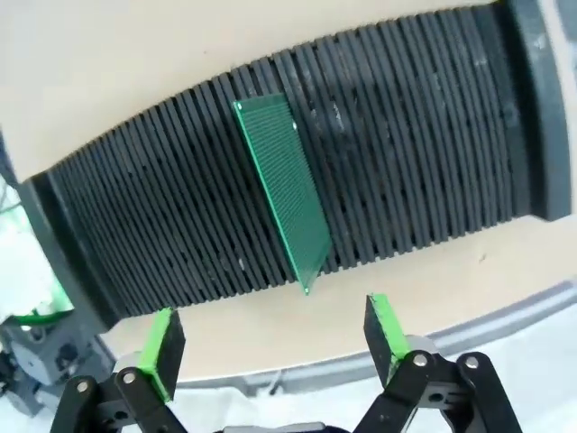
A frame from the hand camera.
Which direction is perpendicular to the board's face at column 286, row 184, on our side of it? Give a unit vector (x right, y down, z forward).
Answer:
[0.89, -0.18, -0.41]
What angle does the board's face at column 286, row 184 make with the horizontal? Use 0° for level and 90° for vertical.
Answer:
77°
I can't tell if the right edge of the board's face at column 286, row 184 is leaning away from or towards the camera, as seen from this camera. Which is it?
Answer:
Away
